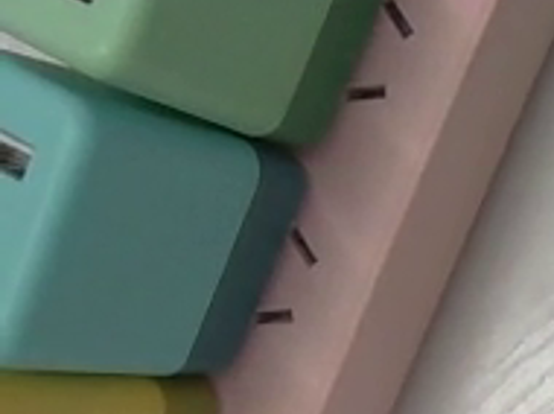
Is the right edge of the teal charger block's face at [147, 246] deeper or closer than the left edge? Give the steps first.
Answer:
Normal (right, down, forward): [0.70, 0.37, -0.61]
Result: deeper
